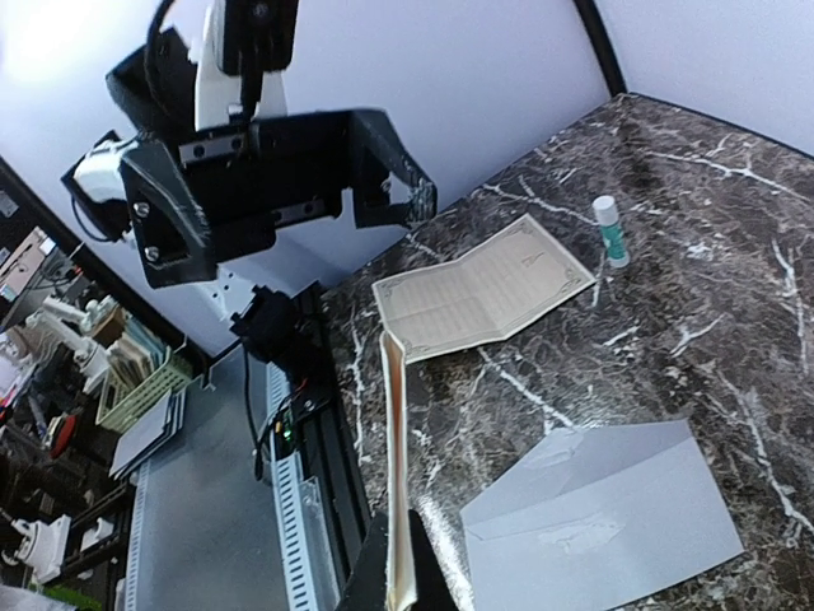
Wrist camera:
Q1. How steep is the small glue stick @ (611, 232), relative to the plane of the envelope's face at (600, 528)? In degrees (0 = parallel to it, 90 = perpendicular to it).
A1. 89°

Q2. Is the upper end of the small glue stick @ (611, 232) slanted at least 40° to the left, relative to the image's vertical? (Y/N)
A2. N

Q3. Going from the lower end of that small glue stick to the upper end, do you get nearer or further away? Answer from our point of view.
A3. nearer

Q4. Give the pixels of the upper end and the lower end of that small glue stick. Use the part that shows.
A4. (601, 196) and (620, 267)

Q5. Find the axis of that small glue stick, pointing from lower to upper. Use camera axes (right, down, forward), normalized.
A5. [-0.49, -0.65, -0.58]

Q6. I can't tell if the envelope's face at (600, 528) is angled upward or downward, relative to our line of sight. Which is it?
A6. upward

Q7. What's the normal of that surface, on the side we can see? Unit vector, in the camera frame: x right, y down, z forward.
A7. [-0.49, -0.63, -0.59]

